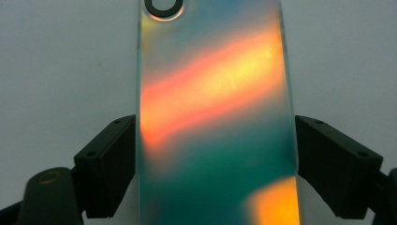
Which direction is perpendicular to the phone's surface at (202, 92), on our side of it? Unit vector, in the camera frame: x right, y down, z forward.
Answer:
x=0.06, y=-0.13, z=-0.99
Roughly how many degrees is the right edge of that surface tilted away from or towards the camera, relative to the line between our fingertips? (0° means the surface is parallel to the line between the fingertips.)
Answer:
away by 3 deg
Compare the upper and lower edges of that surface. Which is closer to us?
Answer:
lower
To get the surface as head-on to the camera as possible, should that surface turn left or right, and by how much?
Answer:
turn it left by 5 deg
